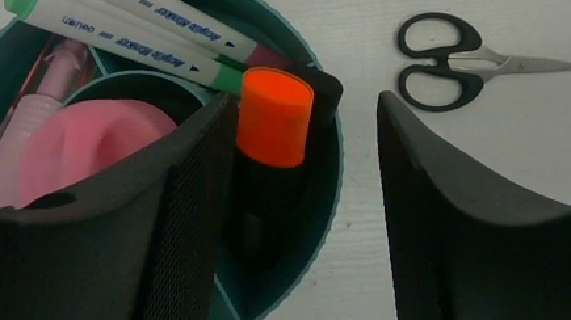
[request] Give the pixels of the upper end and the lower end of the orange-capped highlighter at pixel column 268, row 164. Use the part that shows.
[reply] column 277, row 68 and column 258, row 268
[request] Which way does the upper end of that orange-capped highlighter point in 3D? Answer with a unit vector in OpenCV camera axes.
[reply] x=0.08, y=-0.71, z=-0.70
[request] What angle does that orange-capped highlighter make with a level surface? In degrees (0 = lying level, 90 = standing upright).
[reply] 40°
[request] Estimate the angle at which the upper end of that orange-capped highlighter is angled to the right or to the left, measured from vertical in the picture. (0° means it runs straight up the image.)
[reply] 6° to the right
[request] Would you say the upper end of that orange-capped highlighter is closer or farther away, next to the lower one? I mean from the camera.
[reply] closer
